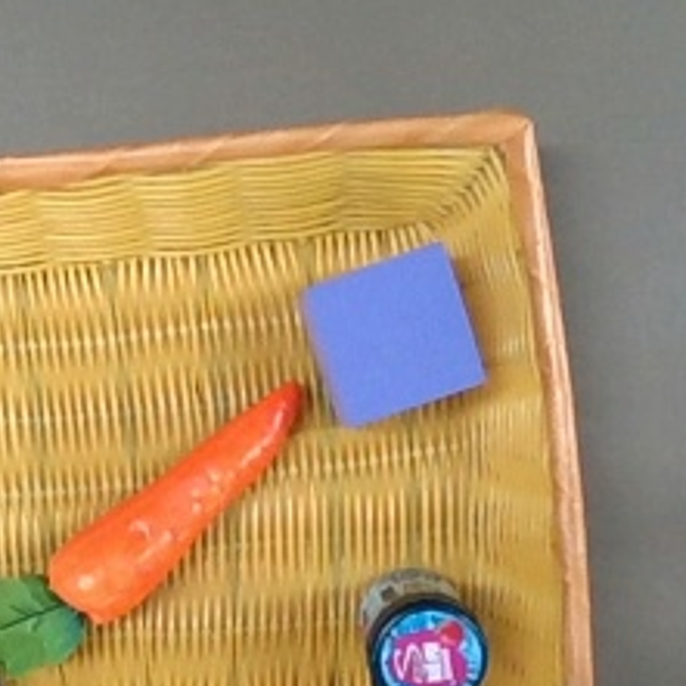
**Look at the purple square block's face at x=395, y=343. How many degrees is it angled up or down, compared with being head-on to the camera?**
up by 3 deg

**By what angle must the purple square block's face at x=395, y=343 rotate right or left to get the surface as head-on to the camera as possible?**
turn it left by 6 deg

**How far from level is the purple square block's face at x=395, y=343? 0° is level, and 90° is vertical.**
0 deg

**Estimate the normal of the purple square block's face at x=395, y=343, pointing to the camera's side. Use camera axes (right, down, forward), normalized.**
(0.06, -0.05, -1.00)

